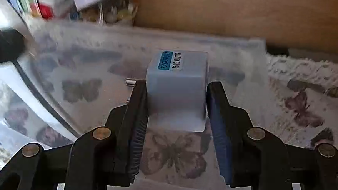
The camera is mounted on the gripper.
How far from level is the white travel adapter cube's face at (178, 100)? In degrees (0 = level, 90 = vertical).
70°.
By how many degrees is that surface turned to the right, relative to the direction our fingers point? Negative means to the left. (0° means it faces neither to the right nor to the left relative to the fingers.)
-6
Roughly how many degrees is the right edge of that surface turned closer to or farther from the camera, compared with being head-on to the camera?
7° closer to the camera.
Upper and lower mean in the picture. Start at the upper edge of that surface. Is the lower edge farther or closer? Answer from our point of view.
Farther.
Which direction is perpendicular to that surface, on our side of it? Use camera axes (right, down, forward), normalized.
x=-0.14, y=0.47, z=-0.87
